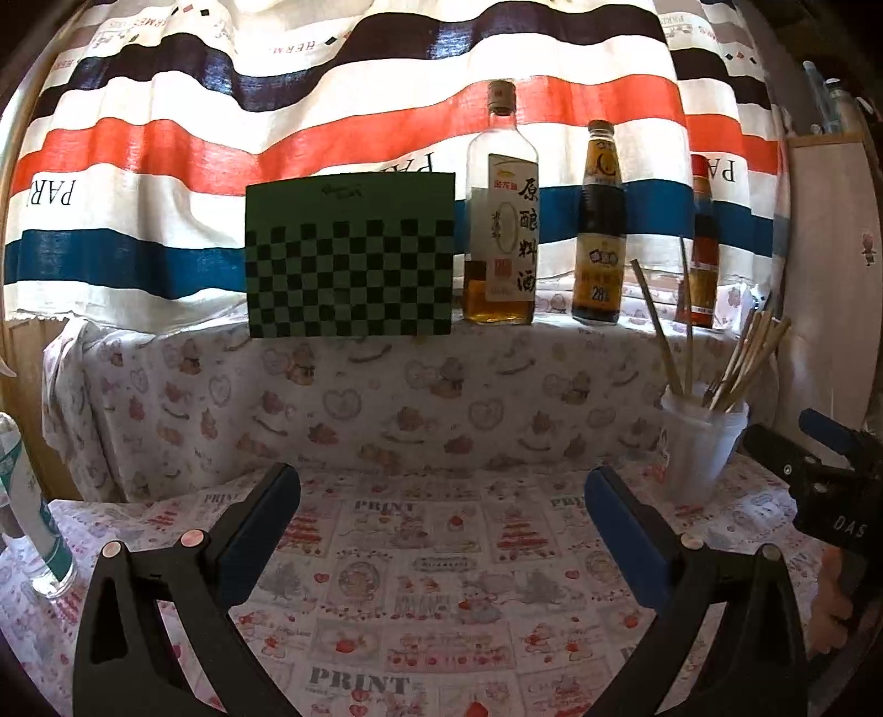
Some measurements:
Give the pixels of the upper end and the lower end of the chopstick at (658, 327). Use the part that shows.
(633, 259) and (677, 397)
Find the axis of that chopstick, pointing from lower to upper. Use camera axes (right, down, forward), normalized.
x=-0.39, y=-0.92, z=-0.04
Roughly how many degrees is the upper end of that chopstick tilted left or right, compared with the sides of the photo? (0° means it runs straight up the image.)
18° left
